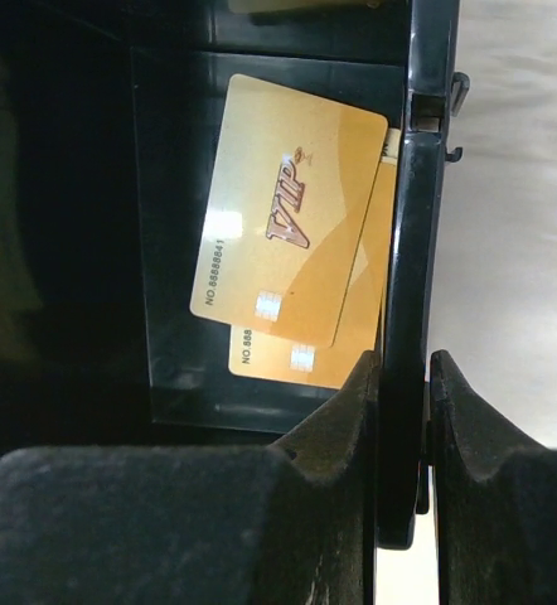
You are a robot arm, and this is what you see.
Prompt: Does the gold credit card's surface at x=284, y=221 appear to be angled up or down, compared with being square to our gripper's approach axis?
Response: Up

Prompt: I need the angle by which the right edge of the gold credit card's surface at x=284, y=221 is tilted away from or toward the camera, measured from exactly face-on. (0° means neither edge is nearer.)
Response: Toward by 16 degrees

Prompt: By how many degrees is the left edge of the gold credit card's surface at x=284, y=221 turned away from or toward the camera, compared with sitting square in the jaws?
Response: Away by 1 degree

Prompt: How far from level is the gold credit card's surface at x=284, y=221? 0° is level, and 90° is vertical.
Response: 3 degrees

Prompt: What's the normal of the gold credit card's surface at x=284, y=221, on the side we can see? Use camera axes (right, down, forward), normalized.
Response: x=-0.28, y=0.23, z=-0.93

